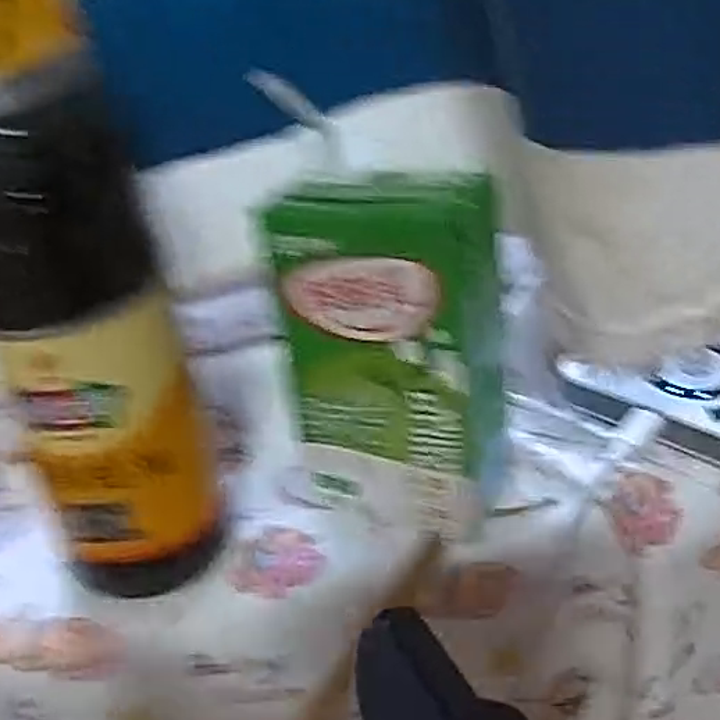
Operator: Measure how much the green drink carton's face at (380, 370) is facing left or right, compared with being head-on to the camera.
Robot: Left by 29°
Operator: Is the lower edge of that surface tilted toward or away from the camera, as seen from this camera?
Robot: Away
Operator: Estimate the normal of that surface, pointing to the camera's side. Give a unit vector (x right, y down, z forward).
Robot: x=-0.44, y=0.46, z=-0.77
